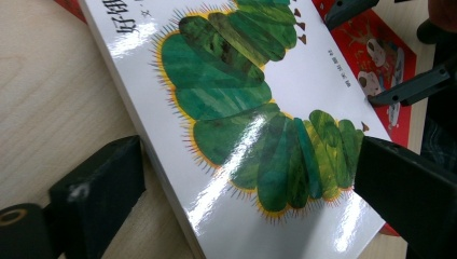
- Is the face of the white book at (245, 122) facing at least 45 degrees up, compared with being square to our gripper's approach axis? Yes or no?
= No.
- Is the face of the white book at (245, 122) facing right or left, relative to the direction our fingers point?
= Right.
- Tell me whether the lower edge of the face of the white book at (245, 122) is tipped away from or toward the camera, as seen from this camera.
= Toward.
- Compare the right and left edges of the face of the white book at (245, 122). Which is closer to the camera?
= Left.
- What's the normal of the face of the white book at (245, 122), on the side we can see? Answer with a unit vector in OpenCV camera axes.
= x=0.42, y=-0.28, z=-0.86
